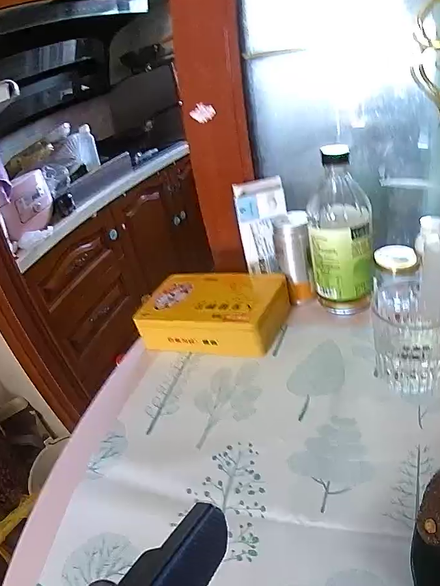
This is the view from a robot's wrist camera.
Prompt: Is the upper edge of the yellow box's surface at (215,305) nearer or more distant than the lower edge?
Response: more distant

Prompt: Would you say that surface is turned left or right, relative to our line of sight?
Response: left

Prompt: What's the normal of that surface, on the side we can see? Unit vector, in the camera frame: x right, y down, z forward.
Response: [-0.26, -0.83, -0.49]

